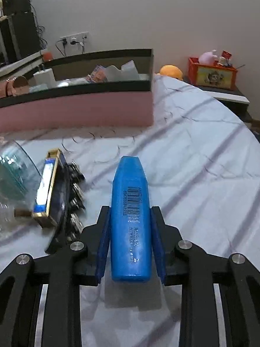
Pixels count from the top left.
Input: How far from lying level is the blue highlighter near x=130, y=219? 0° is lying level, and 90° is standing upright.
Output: 2 deg
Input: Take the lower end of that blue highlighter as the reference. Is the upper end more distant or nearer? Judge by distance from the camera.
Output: More distant
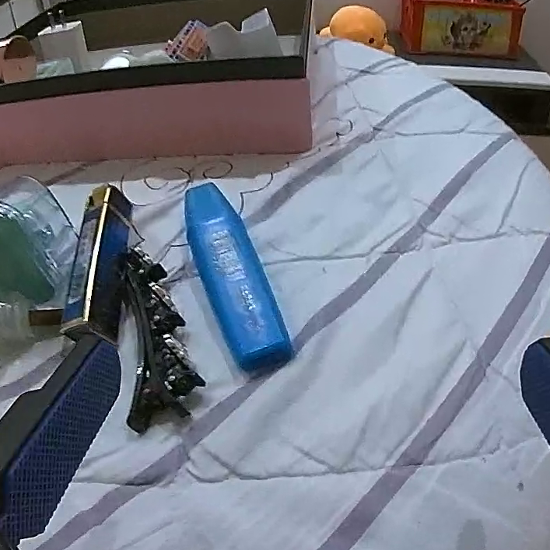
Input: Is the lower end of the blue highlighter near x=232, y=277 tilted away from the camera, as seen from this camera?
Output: No
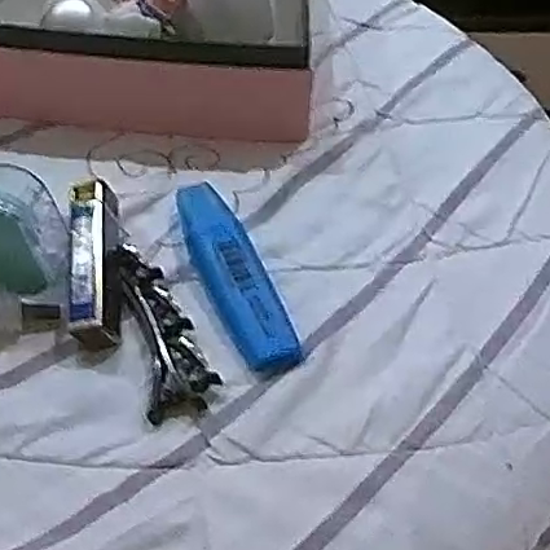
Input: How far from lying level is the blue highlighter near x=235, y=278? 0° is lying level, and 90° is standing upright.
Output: 2 deg
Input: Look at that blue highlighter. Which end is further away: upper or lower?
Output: The upper end
